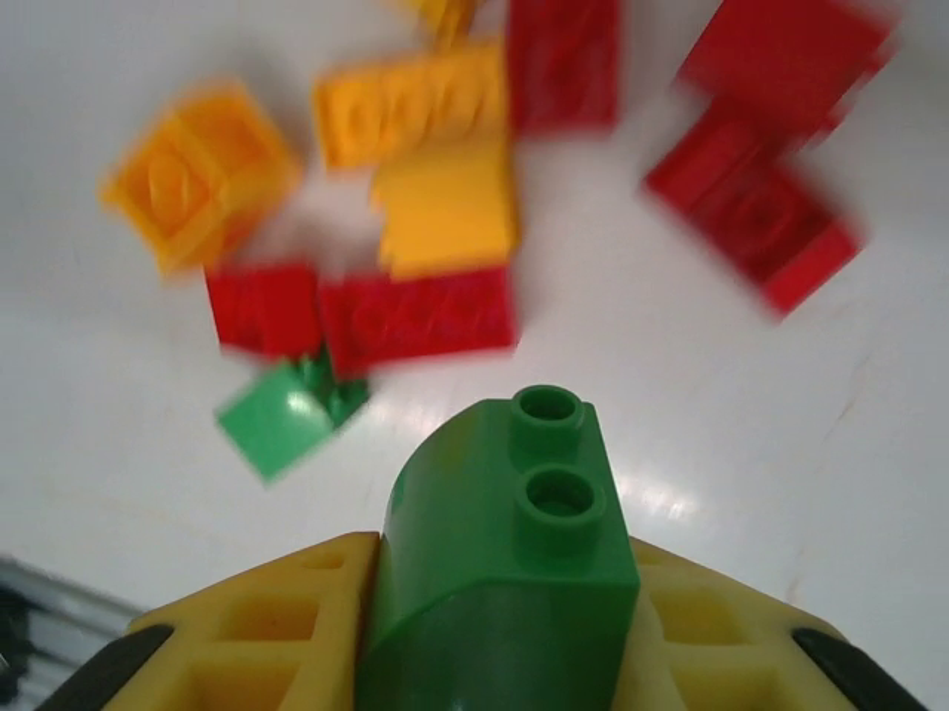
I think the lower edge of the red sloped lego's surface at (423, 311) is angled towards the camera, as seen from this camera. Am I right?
No

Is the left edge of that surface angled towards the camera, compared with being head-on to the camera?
No

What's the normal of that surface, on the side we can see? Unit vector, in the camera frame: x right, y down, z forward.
x=-0.22, y=0.30, z=-0.93

